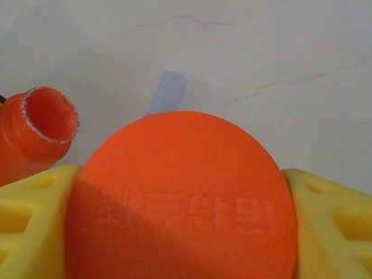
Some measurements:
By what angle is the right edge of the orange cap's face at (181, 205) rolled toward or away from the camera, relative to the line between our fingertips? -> Toward the camera by 1 deg
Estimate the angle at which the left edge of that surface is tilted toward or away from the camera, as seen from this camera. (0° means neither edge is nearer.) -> 0 deg
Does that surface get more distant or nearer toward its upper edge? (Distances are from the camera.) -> More distant
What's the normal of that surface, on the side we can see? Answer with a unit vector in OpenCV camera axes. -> (0.00, -0.35, -0.94)
